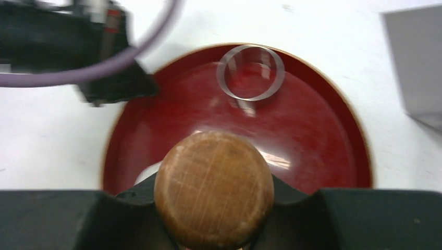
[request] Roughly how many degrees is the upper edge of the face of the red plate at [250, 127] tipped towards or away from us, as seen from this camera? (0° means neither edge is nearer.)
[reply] 15° away from us
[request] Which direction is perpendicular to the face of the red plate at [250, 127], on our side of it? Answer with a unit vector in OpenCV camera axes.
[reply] x=-0.22, y=-0.28, z=-0.94
